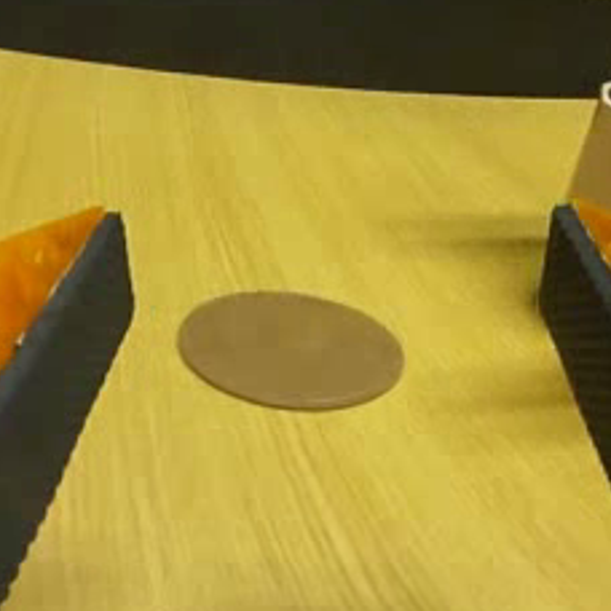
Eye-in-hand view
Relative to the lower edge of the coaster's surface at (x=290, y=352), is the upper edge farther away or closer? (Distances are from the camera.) farther away
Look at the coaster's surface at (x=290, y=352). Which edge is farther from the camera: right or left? right
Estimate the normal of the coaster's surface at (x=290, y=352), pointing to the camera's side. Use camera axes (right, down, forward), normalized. (0.19, -0.79, -0.58)
